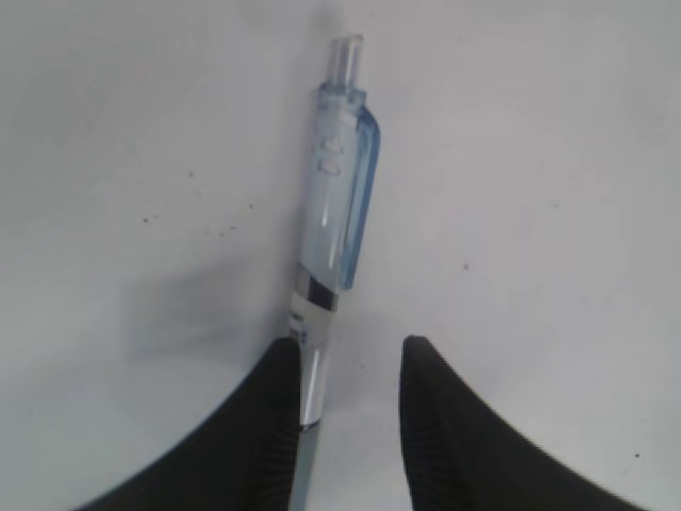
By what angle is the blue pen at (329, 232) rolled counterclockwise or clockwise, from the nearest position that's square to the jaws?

clockwise by 8 deg

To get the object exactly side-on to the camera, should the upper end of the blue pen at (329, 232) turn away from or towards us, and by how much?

turn it away from us by 14 deg

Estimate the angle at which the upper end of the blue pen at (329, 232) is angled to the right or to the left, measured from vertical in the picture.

to the right by 8 deg

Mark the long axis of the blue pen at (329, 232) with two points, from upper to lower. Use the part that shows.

(356, 35) and (302, 429)

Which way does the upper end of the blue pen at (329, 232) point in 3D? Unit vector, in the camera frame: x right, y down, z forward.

(0.14, -0.96, -0.25)

